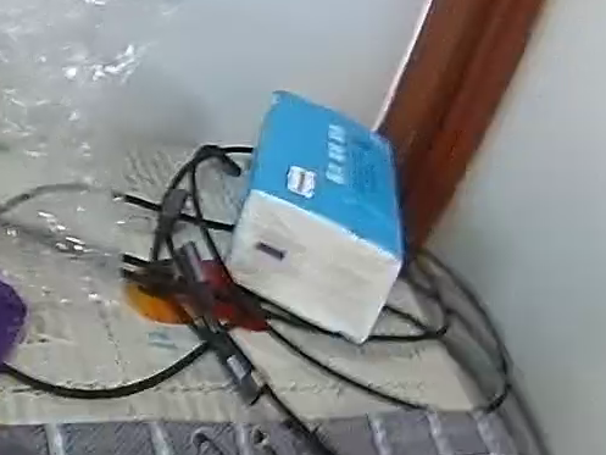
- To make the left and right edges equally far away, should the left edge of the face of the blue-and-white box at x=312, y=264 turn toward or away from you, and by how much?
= Turn it 4 deg toward me.
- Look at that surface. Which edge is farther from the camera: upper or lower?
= Lower.
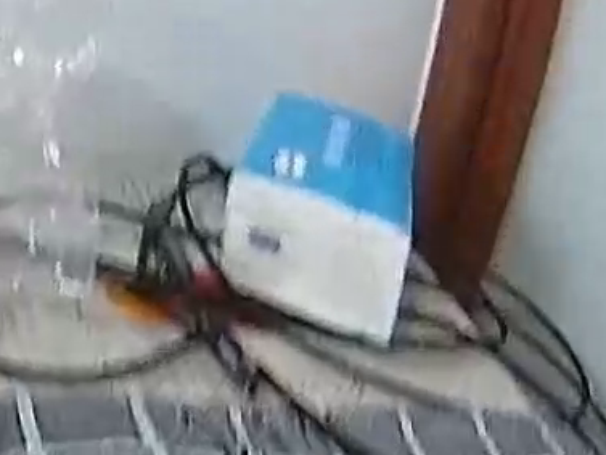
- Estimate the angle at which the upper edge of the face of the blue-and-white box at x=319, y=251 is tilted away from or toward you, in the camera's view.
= 20 deg toward.
